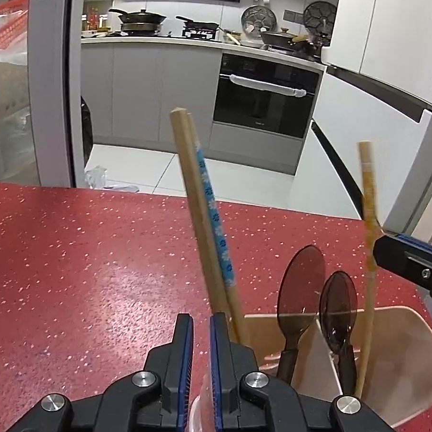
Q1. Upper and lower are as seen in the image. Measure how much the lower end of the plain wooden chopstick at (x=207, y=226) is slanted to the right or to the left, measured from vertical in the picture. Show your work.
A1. Ends: lower (x=236, y=345); upper (x=178, y=107)
Result: to the right by 14 degrees

